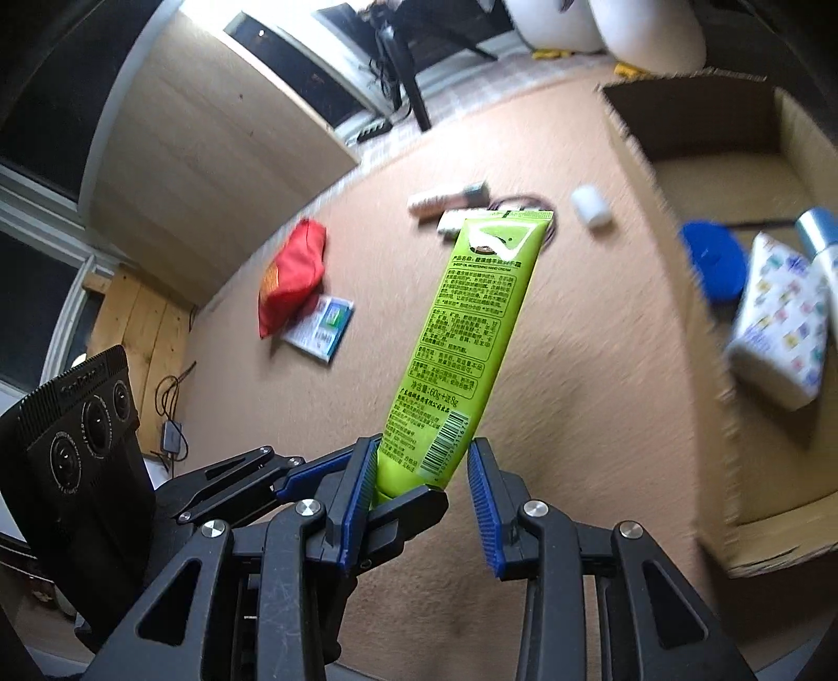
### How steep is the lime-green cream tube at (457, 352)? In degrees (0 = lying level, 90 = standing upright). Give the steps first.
Ends: lower (393, 507); upper (515, 197)
Axis, upper to lower (right, down, forward): x=-0.37, y=0.92, z=-0.10
Up: x=-0.57, y=-0.33, z=-0.75
Result: 1 degree

